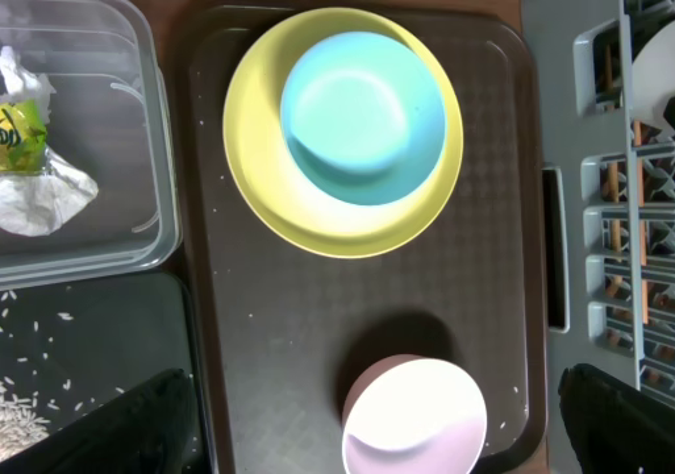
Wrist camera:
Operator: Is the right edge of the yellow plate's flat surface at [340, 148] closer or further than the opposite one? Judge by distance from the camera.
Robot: further
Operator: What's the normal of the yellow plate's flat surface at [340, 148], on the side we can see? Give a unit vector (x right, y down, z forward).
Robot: [0.24, 0.07, -0.97]
